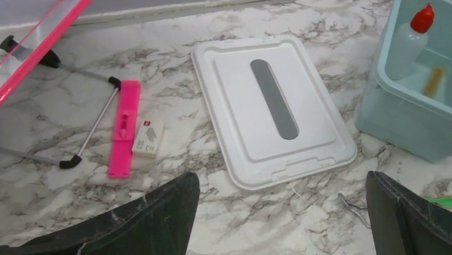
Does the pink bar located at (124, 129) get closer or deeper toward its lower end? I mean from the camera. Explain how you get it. Ends: lower (118, 178); upper (131, 80)
Axis, upper to lower (right, down, forward): (0.02, 0.86, -0.50)
Result: closer
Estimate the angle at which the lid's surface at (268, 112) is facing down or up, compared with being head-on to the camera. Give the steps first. Normal (right, down, forward): (0.06, -0.54, -0.84)
Result: 36° up
